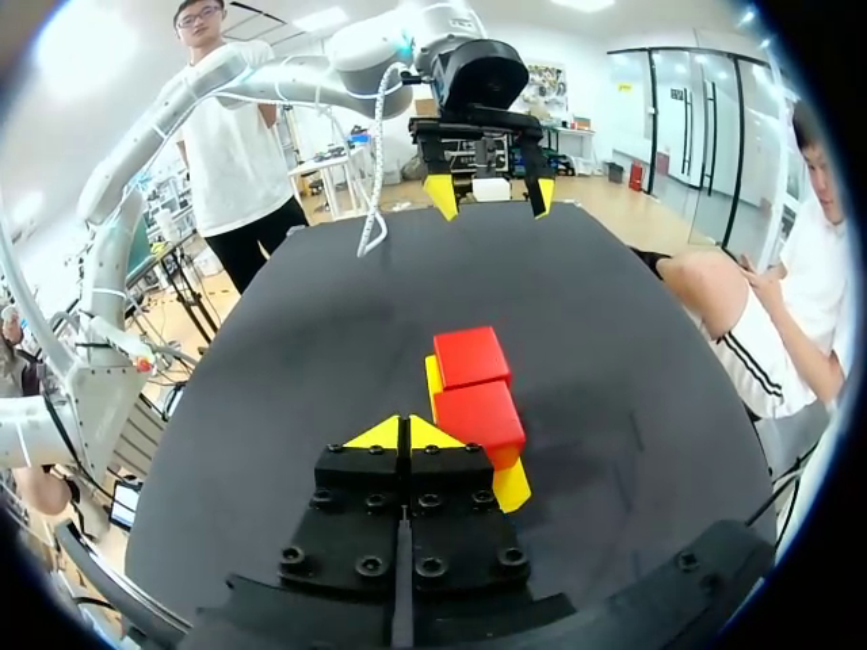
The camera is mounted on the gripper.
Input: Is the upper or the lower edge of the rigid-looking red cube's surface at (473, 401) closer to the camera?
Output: Lower
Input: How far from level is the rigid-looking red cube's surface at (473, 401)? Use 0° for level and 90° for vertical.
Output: 12°
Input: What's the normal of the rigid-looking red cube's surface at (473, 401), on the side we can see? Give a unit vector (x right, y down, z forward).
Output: x=-0.16, y=-0.84, z=-0.51
